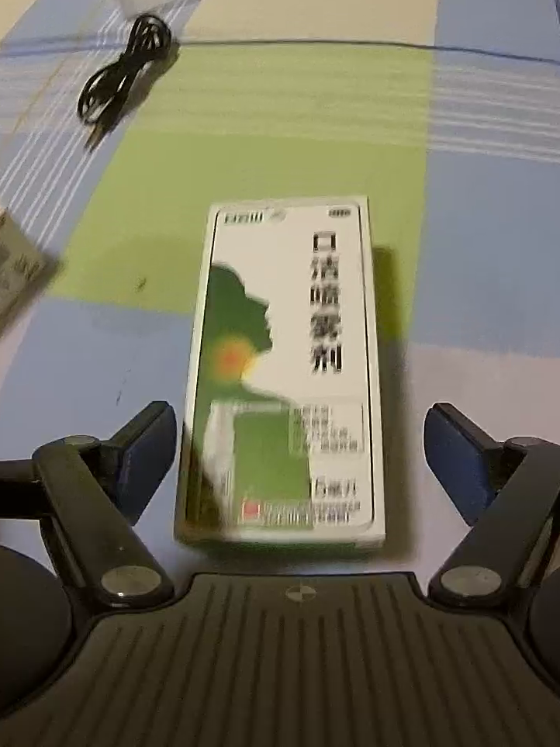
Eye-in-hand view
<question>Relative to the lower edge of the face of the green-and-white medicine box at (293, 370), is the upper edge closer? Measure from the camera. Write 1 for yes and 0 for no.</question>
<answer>0</answer>
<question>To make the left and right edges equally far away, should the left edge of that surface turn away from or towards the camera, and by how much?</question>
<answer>turn it 6 degrees towards the camera</answer>
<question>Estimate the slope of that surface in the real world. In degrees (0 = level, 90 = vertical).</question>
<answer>4 degrees</answer>
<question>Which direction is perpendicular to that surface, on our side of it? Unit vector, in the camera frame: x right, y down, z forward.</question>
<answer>x=-0.12, y=-0.43, z=-0.90</answer>
